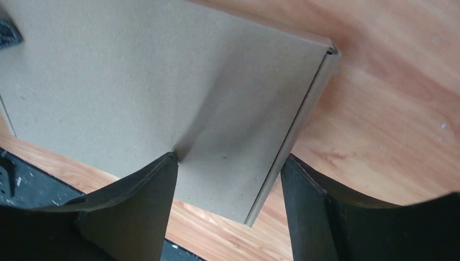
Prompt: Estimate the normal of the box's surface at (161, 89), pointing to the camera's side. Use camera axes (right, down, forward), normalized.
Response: x=-0.21, y=0.50, z=-0.84

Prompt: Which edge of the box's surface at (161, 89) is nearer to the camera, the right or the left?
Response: right

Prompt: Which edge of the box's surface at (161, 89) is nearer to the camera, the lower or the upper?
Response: upper

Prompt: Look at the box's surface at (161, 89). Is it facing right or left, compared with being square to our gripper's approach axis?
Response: left

